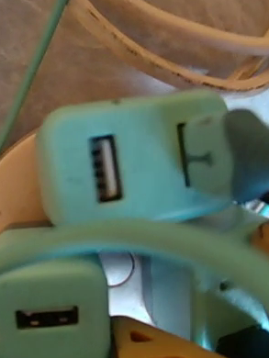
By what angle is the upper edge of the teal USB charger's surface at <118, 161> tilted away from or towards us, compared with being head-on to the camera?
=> Towards by 2°.
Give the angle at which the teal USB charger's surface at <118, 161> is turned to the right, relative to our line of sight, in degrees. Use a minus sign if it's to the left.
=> 10
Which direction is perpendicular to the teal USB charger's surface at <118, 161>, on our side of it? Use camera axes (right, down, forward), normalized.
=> (0.21, 0.08, -0.97)
